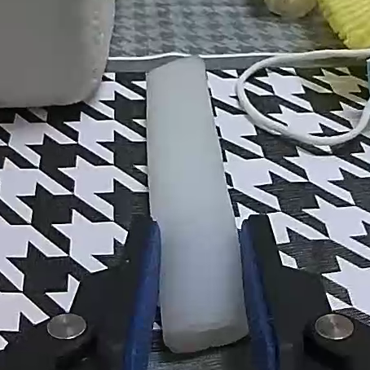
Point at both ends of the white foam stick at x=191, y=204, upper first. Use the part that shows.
x=173, y=59 and x=210, y=349
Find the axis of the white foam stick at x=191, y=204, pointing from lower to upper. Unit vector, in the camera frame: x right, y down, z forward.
(-0.09, -0.73, 0.67)
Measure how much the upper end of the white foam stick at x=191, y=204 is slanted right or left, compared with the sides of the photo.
7 degrees left
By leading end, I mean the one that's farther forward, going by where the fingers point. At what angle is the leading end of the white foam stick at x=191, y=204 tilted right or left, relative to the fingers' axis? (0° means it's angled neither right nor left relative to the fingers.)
6 degrees left
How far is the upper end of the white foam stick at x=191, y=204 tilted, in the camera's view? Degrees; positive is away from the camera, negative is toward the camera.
44
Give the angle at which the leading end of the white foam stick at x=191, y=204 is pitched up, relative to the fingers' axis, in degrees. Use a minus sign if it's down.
22
